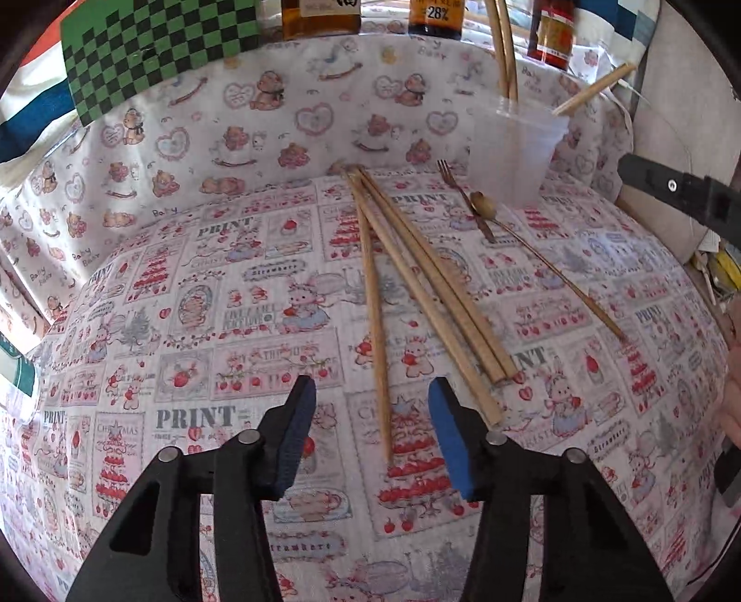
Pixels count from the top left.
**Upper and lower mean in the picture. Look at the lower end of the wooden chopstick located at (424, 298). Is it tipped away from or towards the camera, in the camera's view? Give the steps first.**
Ends: lower (496, 423); upper (343, 178)
Axis, upper to lower (right, down, forward): x=0.37, y=0.74, z=-0.56
Result: Towards the camera.

